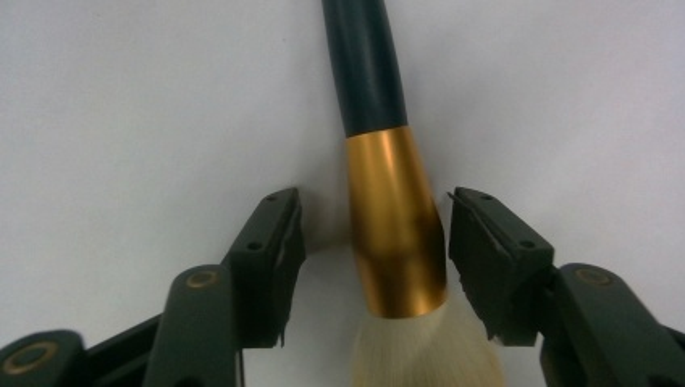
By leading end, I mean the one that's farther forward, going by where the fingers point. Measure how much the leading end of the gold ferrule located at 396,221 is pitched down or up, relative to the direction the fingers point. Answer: Up by 72 degrees
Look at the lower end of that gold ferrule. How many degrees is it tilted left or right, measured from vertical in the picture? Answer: Right by 10 degrees
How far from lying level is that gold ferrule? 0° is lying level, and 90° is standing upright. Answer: 11 degrees
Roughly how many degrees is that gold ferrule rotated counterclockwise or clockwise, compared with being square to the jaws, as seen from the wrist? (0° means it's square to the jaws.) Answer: Counterclockwise by 11 degrees
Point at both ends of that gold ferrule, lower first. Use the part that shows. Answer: 412,316 and 380,131
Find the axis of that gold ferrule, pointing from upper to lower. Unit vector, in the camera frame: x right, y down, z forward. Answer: [0.17, 0.98, 0.00]
